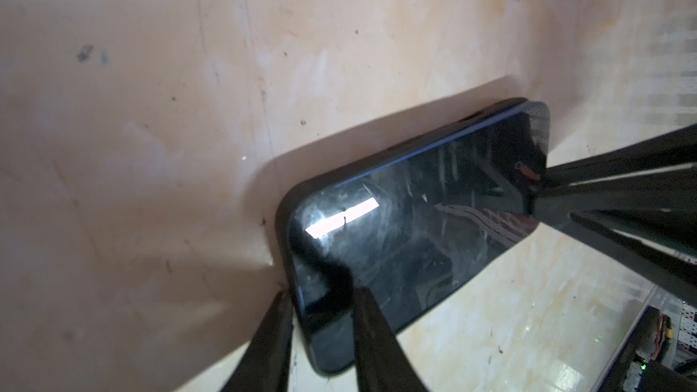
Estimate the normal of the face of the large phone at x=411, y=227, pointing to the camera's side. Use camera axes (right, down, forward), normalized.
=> (0.52, 0.29, -0.80)
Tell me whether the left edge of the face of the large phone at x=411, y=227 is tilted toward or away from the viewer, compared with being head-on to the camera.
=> toward the viewer
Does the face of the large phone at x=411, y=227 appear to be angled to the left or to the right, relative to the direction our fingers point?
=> to the right
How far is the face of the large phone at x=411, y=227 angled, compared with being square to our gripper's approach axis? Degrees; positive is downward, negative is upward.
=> -16
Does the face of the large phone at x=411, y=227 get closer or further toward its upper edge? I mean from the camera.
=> closer
